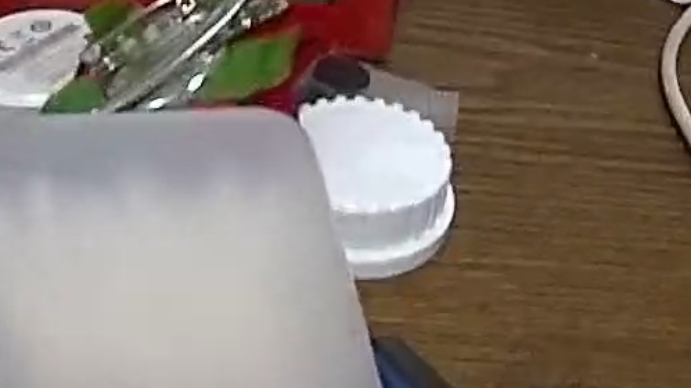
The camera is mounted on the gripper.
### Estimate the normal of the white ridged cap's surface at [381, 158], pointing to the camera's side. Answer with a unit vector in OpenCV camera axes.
[0.09, -0.72, -0.68]

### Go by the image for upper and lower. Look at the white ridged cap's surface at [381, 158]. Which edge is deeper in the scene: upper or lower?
The upper edge

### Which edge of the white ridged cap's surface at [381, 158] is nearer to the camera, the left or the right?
The left edge

